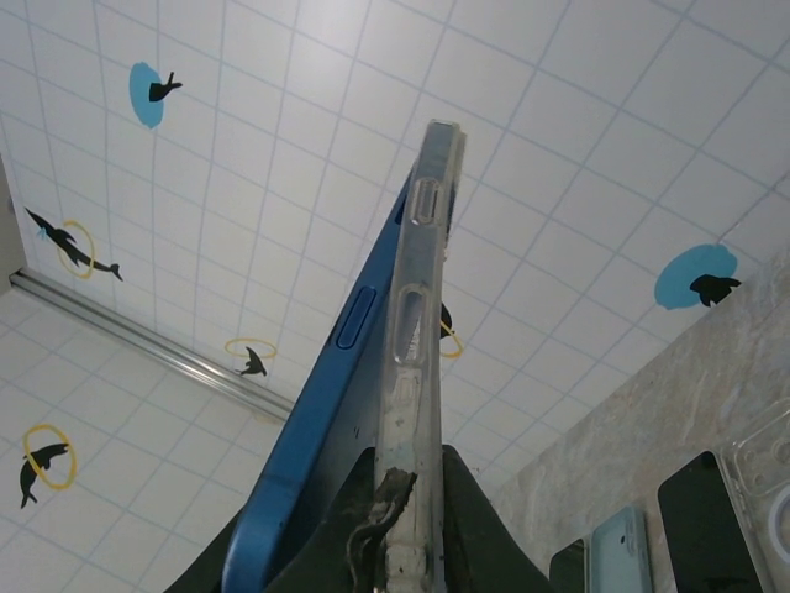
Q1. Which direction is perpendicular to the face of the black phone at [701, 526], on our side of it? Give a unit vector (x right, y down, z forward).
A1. [-0.90, -0.43, 0.01]

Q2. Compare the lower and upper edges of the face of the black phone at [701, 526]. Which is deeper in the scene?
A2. The upper edge

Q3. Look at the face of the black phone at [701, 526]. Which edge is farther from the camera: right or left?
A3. The left edge

